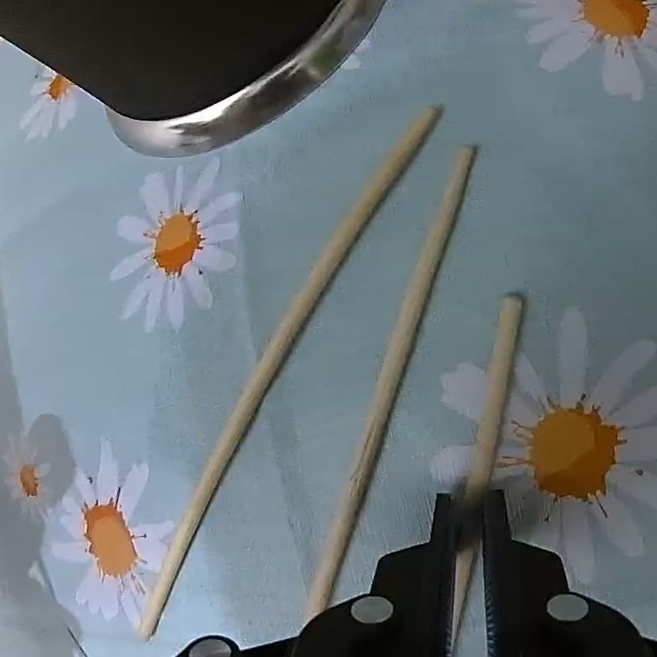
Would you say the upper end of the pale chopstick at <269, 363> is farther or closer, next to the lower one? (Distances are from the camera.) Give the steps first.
Ends: upper <437, 106>; lower <142, 638>
Axis, lower to upper (right, down, forward): [0.51, -0.85, -0.10]
Result: closer

